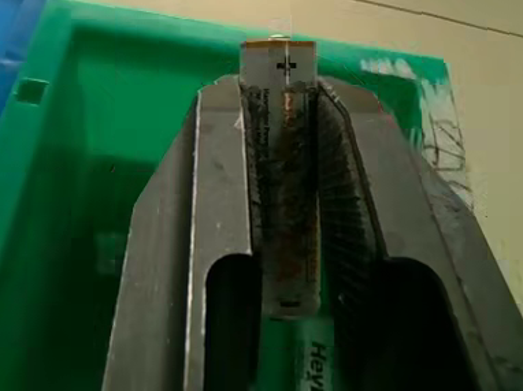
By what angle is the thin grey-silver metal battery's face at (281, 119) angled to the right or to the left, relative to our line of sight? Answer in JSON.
{"direction": "right", "degrees": 5}
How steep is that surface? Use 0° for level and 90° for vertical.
35°
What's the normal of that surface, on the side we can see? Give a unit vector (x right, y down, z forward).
(0.05, 0.17, -0.98)
